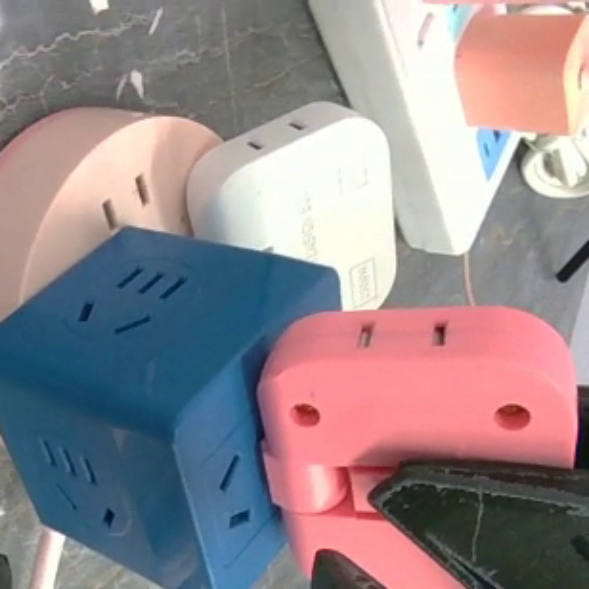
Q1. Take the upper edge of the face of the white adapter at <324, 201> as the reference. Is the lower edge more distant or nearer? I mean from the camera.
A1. More distant

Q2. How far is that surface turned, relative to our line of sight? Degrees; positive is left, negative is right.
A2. -40

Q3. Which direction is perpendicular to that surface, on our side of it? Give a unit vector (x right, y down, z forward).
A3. (0.60, 0.32, -0.73)

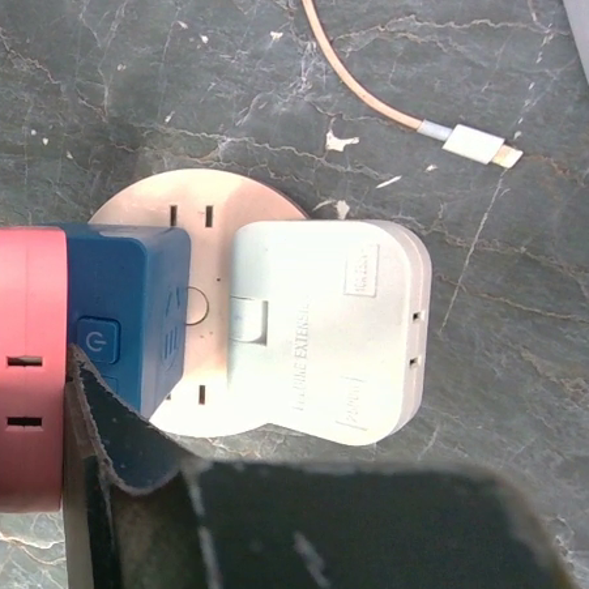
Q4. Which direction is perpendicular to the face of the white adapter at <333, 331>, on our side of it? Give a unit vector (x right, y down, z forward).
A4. (-0.47, 0.03, -0.88)

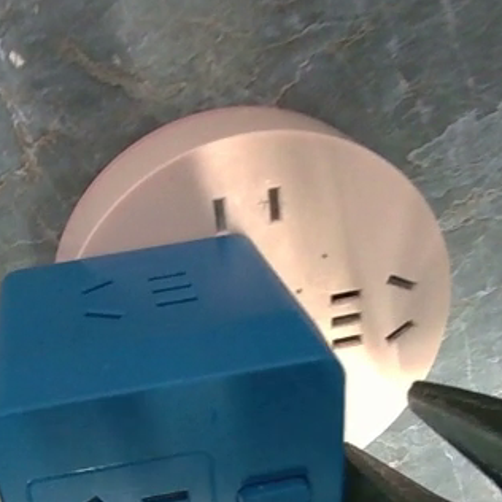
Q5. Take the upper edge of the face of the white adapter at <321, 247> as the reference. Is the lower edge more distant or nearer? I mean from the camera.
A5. More distant

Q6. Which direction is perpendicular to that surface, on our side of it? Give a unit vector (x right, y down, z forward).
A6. (0.27, 0.33, -0.90)

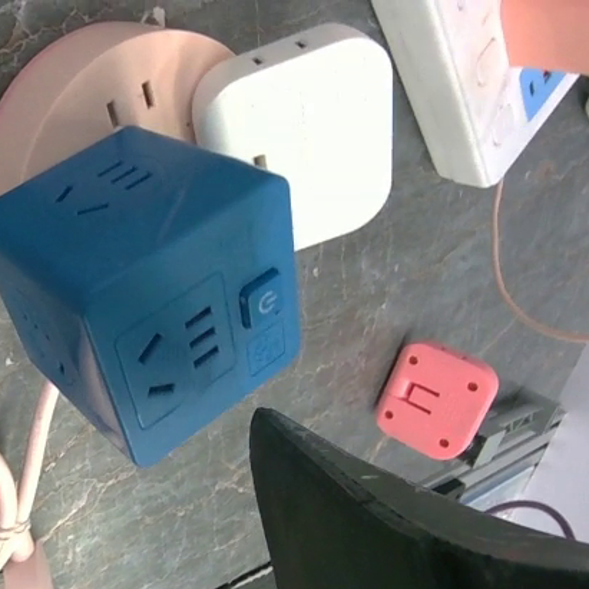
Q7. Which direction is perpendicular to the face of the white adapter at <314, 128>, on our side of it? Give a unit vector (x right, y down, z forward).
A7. (0.42, 0.56, -0.71)

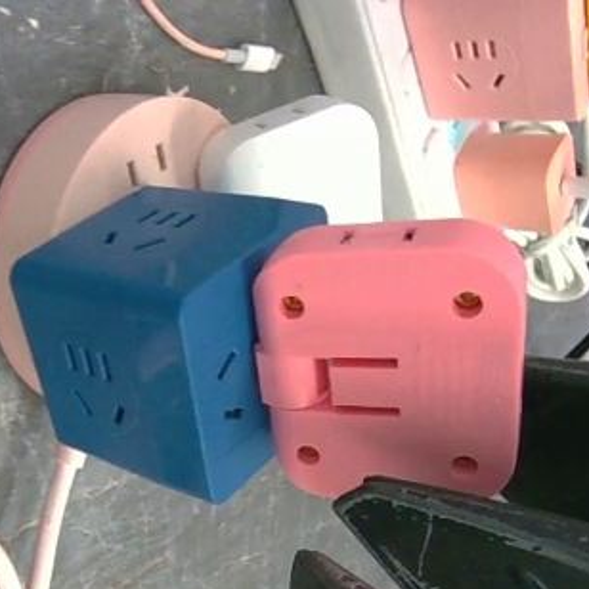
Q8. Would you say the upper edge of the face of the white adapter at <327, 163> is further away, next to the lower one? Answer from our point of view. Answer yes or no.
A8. No

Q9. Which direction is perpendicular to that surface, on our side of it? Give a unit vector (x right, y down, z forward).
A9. (0.72, 0.26, -0.64)

